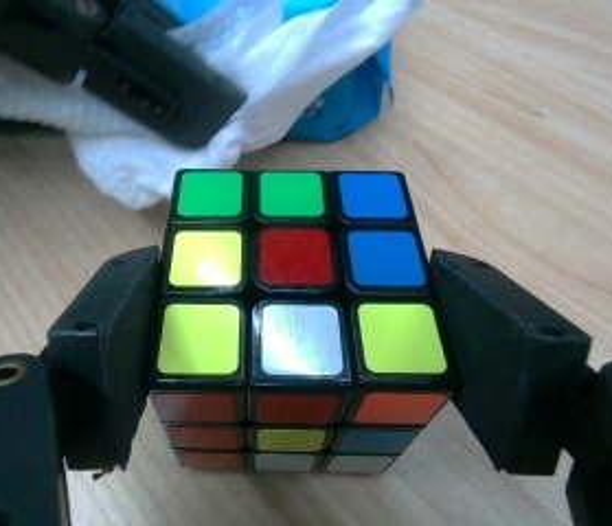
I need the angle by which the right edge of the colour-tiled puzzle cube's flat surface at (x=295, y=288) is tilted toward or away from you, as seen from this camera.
6 degrees away from me
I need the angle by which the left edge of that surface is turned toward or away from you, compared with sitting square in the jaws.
0 degrees
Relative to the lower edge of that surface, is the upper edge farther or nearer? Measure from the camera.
farther
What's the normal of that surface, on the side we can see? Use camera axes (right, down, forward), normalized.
(0.11, -0.57, -0.81)
